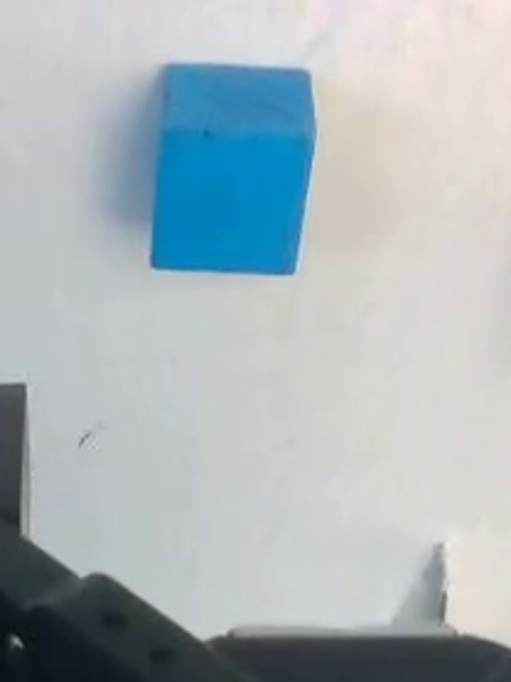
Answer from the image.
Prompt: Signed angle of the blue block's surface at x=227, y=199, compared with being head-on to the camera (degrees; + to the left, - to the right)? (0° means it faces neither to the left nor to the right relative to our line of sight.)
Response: 3

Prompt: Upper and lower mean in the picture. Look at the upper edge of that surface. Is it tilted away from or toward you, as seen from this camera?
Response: Toward

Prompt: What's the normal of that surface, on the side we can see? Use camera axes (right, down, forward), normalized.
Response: x=-0.03, y=0.53, z=-0.85

